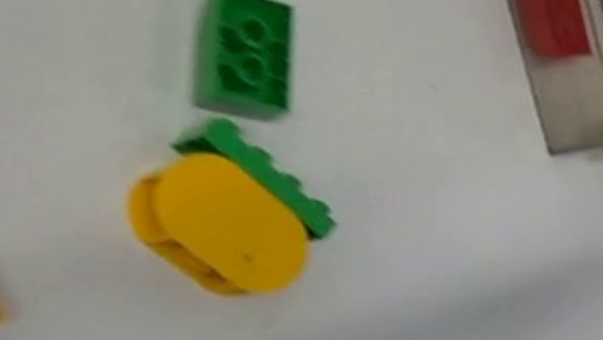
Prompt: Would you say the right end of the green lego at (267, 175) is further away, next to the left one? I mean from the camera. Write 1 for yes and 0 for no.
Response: 1

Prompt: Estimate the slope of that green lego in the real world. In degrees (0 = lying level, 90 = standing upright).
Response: 1 deg

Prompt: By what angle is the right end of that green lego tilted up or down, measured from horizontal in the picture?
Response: 40 deg down

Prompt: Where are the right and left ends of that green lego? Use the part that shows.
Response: (332, 229) and (198, 117)

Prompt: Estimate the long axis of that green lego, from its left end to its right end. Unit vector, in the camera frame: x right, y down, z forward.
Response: [0.72, 0.66, 0.23]

